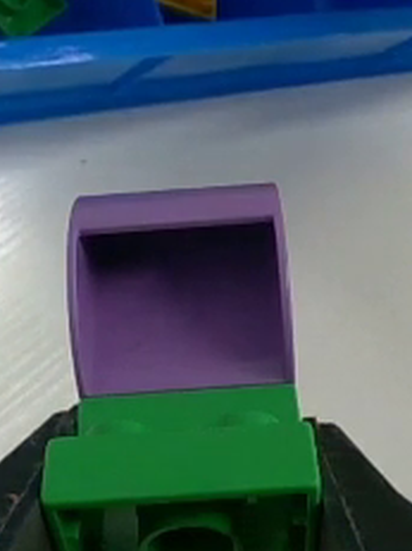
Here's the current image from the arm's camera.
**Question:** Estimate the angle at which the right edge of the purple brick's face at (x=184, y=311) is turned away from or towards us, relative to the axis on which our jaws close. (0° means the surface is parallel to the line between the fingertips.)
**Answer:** away from us by 1 degree

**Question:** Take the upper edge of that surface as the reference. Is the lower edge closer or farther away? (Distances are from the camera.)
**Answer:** closer

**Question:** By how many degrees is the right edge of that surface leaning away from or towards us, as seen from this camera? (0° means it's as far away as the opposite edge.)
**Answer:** towards us by 2 degrees

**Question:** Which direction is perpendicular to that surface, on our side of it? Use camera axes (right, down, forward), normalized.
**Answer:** (-0.02, -0.39, -0.92)

